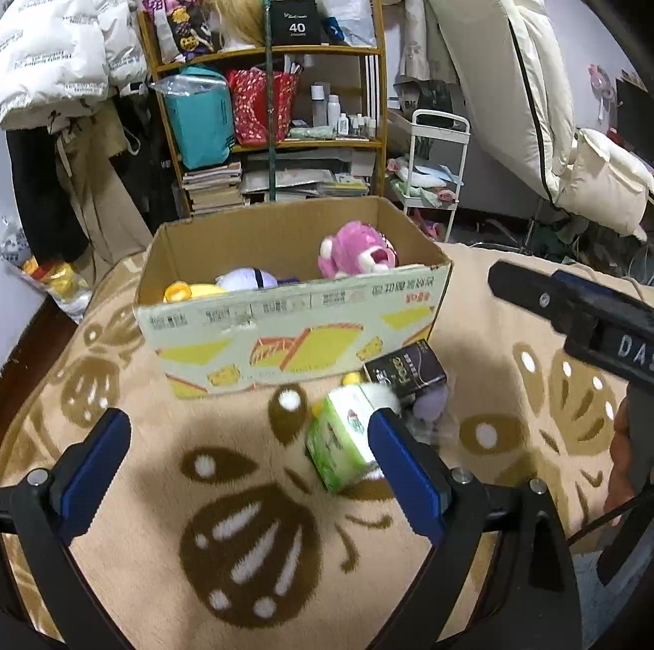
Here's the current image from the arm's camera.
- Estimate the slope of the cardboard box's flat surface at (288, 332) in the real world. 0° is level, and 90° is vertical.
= 84 deg
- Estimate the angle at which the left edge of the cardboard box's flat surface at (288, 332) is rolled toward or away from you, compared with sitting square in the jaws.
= 6 deg toward me
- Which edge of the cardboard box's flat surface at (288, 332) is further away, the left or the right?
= The right edge
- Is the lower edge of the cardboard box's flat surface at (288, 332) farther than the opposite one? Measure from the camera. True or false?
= True
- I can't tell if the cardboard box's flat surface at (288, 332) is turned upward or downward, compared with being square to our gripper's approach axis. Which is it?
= Downward
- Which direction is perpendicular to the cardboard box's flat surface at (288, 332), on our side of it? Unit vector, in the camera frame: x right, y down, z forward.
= [0.28, 0.69, -0.67]
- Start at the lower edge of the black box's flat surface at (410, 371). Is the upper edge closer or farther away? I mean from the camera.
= Farther away
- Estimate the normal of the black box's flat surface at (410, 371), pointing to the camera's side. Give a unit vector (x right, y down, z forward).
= [-0.21, -0.58, -0.79]
